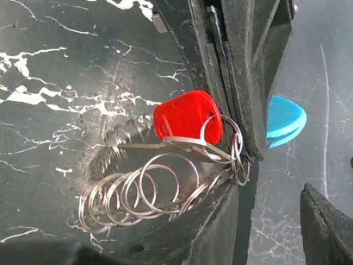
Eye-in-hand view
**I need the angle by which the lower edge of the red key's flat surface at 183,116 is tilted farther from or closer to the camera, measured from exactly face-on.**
3 degrees farther.

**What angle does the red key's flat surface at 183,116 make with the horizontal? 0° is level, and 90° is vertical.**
65 degrees.

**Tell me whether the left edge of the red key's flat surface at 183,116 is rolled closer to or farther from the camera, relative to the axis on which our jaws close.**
Farther.

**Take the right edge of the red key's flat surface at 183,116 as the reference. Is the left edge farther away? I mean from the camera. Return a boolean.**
True

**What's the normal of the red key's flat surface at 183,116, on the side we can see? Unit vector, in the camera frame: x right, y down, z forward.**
(-0.61, 0.08, -0.78)

